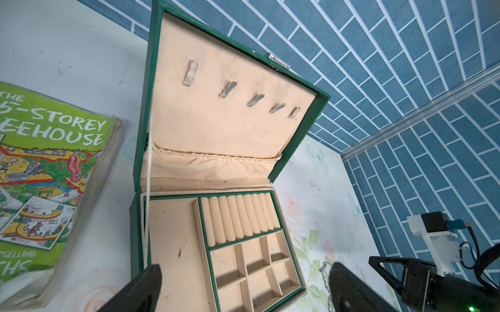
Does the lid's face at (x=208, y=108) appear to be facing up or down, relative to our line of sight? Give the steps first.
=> Normal (right, down, forward): [0.45, 0.64, -0.62]
Result: down
